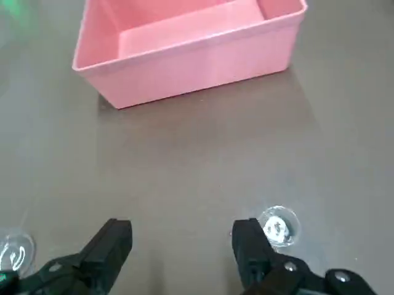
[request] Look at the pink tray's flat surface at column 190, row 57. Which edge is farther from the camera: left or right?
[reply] right
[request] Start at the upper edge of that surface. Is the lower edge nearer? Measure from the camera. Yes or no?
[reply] no
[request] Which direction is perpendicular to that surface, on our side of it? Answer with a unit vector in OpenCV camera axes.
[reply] (0.14, 0.90, -0.42)
